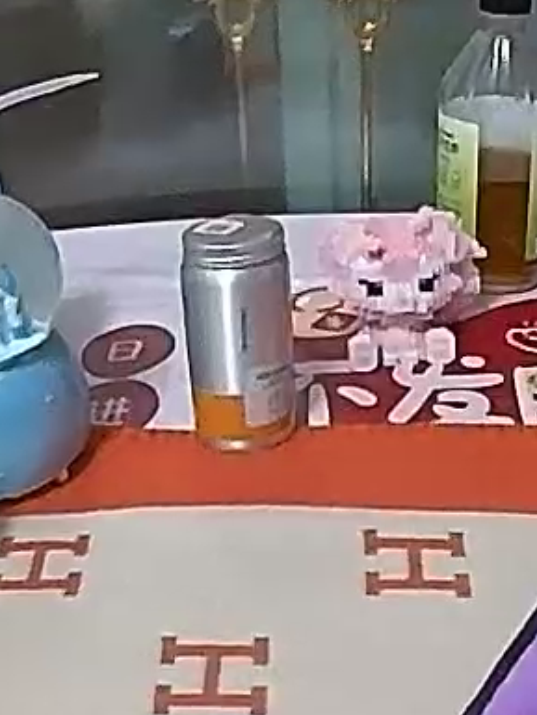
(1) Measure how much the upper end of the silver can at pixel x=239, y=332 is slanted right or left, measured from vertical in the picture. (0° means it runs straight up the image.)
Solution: 3 degrees left.
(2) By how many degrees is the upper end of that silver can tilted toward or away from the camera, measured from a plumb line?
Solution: 8 degrees away.
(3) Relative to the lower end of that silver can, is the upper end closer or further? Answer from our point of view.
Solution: Closer.
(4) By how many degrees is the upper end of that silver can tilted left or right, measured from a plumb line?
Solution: 2 degrees right.
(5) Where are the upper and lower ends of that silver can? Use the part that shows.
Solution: x=234, y=216 and x=245, y=449
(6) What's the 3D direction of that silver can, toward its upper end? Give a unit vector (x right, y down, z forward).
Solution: x=-0.05, y=-0.93, z=-0.36
